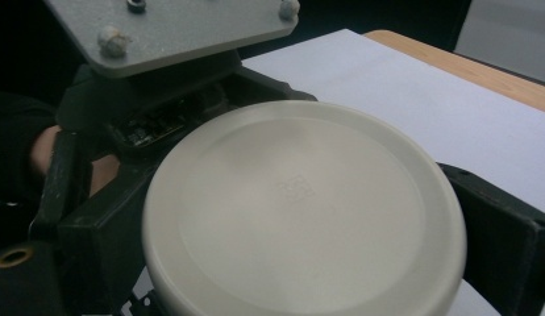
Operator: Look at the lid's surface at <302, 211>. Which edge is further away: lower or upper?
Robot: Upper.
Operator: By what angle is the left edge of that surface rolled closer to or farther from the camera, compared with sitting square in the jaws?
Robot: 0 deg.
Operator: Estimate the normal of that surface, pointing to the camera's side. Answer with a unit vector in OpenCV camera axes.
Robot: [0.02, -0.67, -0.75]
